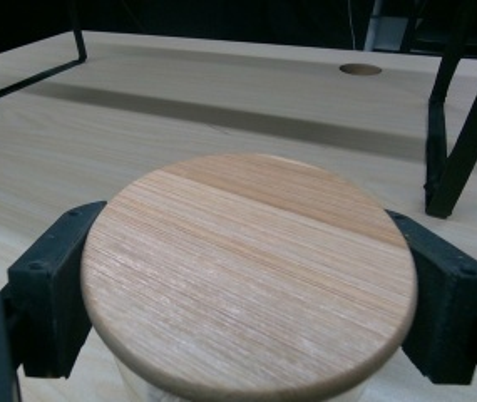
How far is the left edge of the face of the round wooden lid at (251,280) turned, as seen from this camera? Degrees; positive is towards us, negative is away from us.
3
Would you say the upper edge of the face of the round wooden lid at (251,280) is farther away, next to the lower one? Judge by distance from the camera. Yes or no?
yes
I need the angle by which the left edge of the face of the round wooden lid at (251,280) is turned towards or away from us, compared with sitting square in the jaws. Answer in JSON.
{"direction": "away", "degrees": 4}
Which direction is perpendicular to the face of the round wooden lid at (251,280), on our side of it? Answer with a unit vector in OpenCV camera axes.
x=0.01, y=-0.76, z=-0.65
